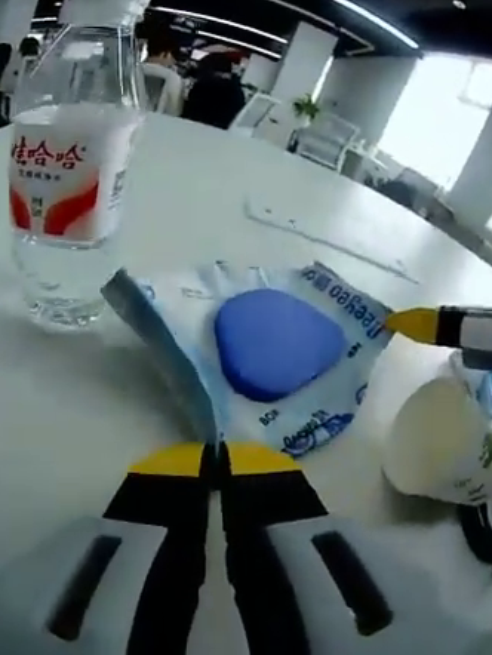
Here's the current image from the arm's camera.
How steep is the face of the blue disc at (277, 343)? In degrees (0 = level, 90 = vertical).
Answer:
6 degrees
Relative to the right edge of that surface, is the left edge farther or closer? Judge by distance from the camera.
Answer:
Closer
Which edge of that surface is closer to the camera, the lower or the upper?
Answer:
The lower edge
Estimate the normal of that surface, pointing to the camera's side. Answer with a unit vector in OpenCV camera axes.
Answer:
(0.40, -0.58, -0.71)
